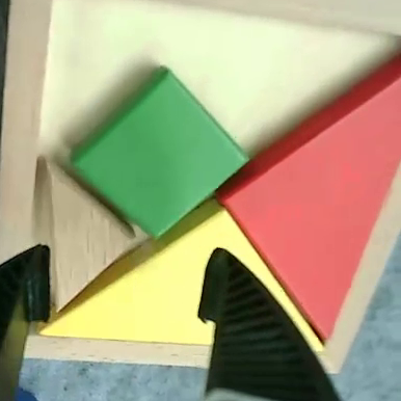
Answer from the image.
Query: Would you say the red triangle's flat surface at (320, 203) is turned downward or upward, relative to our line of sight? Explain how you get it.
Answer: Normal (right, down, forward): [0.31, 0.43, -0.85]
Result: Downward.
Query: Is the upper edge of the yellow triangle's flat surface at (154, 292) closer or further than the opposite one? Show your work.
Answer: Normal (right, down, forward): [0.30, 0.45, -0.84]
Result: Closer.
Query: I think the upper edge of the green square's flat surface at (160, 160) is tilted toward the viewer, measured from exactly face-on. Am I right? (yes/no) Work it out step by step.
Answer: Normal (right, down, forward): [0.30, 0.42, -0.86]
Result: Yes.
